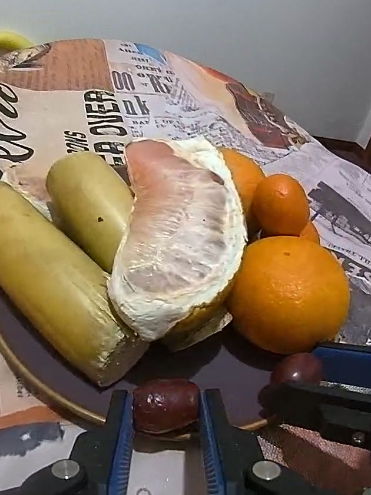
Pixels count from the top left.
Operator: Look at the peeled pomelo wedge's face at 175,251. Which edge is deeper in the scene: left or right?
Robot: Right.
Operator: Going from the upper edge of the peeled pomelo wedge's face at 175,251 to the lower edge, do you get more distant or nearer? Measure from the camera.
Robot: Nearer.
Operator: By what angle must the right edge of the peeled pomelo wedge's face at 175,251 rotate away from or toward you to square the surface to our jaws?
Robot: Turn it toward me by 6 deg.
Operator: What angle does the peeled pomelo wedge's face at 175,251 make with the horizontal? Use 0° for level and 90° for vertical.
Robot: 16 deg.
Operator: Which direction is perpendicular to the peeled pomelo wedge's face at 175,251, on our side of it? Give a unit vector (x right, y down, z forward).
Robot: x=0.15, y=-0.60, z=-0.78
